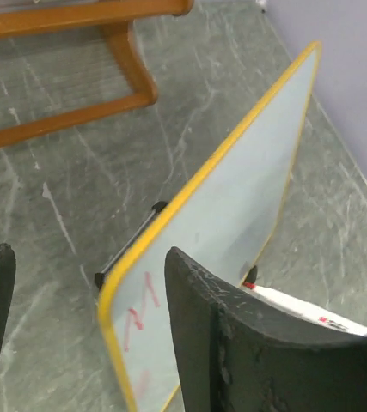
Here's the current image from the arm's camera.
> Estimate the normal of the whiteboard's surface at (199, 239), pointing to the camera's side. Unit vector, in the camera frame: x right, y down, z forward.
(0.87, 0.35, -0.36)
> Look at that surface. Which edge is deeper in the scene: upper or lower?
Lower.
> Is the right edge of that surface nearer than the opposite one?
No.
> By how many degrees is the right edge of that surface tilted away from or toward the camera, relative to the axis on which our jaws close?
51° away.
